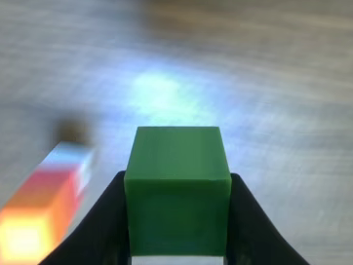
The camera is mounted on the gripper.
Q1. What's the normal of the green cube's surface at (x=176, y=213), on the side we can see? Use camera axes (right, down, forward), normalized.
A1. (-0.03, 0.42, -0.91)

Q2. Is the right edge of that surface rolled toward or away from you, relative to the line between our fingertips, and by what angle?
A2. 1° toward me.

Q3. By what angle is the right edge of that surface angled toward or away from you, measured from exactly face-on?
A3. 2° toward me.

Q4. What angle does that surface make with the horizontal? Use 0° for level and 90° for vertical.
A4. 1°.

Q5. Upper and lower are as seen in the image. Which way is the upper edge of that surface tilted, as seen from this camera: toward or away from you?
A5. Toward me.

